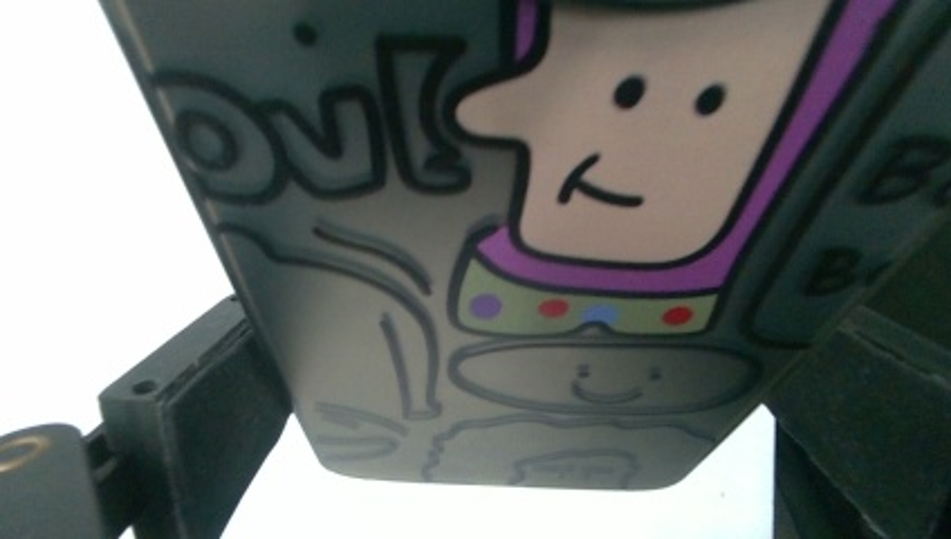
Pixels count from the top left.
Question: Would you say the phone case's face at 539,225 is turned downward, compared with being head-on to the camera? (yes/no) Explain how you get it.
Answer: Normal (right, down, forward): x=-0.04, y=0.69, z=-0.72
Result: Yes

